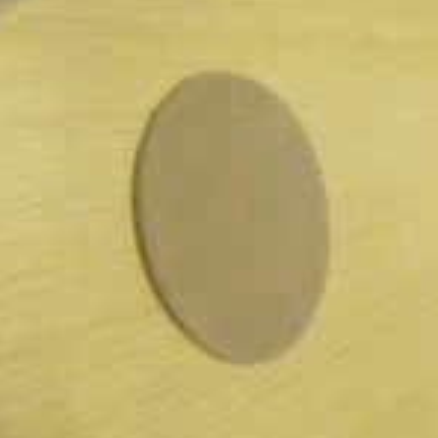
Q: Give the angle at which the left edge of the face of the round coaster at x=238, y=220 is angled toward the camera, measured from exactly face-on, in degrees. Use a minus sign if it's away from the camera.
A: 52
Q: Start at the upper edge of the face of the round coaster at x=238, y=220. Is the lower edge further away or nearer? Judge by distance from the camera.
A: nearer
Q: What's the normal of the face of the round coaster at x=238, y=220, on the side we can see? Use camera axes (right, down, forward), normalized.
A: x=0.76, y=-0.13, z=-0.63
